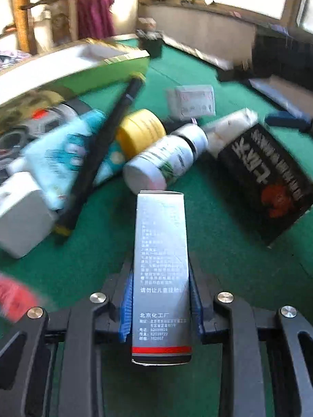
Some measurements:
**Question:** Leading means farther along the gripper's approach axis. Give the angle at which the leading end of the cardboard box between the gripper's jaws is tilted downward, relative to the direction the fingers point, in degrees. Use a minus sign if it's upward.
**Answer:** -42

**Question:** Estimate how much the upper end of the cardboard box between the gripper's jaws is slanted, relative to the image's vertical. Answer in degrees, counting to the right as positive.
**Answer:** 0

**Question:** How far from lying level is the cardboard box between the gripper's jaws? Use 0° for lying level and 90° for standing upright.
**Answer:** 2 deg.

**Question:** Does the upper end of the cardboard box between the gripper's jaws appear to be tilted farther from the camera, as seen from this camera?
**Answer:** Yep.

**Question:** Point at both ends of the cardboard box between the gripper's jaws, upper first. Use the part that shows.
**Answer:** (162, 190) and (162, 365)

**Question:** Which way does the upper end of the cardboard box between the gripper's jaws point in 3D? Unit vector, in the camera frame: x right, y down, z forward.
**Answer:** [0.01, -0.86, 0.51]

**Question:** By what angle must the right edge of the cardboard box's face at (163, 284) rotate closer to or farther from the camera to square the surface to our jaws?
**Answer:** Turn it closer to the camera by 1 deg.

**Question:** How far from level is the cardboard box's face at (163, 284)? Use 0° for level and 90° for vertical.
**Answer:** 2 deg.

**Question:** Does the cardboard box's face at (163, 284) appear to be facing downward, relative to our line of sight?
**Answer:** Nope.

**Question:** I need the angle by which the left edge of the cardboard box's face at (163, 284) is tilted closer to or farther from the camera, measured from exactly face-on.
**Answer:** Closer to the camera by 3 deg.

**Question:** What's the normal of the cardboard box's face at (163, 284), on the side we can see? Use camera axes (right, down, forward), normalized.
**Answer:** [0.02, -0.51, -0.86]

